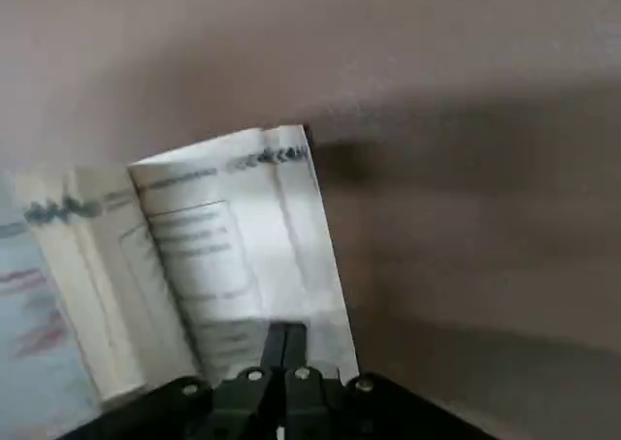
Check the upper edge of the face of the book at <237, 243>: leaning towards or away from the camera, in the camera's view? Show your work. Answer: Normal (right, down, forward): x=-0.18, y=0.21, z=-0.96
Result: towards the camera
